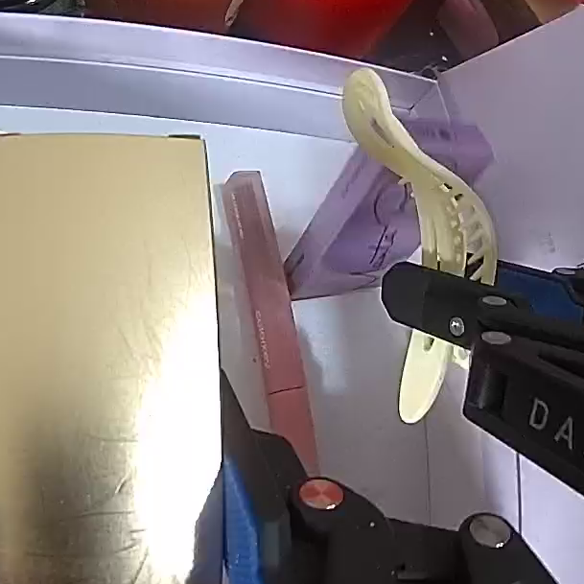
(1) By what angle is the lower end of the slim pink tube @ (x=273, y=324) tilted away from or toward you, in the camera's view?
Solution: 13 deg toward me
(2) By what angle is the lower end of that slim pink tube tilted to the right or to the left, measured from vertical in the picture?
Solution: 12 deg to the right
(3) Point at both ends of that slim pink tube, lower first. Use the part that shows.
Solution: (x=301, y=477) and (x=237, y=172)
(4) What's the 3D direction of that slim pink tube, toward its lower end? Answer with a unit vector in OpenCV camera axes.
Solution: x=0.23, y=0.94, z=-0.25
